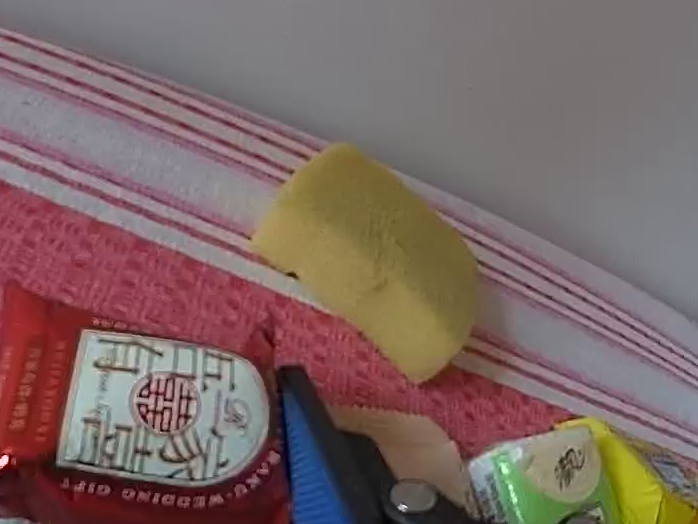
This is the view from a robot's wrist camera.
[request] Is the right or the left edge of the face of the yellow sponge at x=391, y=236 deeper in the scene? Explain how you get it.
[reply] Normal (right, down, forward): (0.52, -0.58, -0.63)
Result: Right
